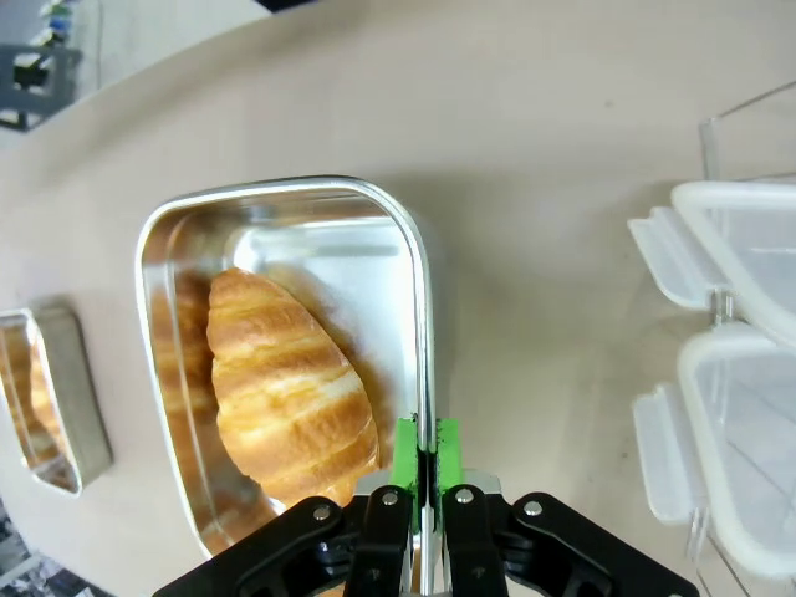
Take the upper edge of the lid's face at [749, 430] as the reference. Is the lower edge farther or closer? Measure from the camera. Farther
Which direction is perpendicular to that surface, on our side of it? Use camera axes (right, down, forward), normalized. (-0.26, 0.15, -0.95)
